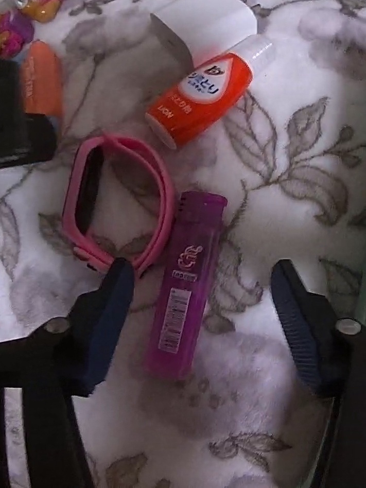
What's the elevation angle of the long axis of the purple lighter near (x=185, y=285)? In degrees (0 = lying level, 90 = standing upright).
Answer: 1°
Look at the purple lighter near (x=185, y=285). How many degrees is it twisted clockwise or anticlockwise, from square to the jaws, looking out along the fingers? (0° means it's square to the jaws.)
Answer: clockwise by 14°
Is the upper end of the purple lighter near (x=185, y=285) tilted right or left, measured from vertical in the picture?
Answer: right
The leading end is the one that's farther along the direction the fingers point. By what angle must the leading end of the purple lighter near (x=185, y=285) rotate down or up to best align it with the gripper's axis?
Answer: turn it down by 57°
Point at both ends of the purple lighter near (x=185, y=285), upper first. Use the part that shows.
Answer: (x=205, y=192) and (x=164, y=377)
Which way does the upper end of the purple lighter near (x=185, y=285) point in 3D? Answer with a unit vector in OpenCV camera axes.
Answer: (0.22, -0.97, 0.10)
